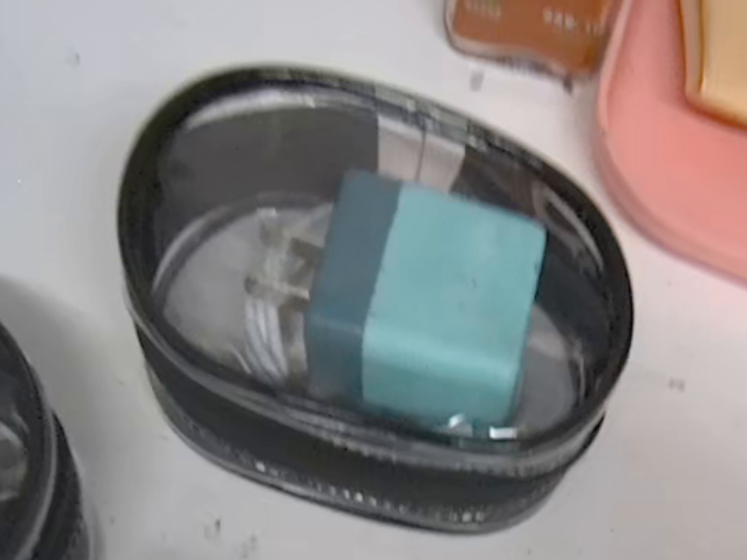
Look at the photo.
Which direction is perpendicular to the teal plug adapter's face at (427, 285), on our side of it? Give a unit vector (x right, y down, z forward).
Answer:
x=0.06, y=-0.61, z=-0.79
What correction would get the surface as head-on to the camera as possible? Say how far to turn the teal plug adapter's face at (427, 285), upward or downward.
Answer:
Turn it down by 38 deg.
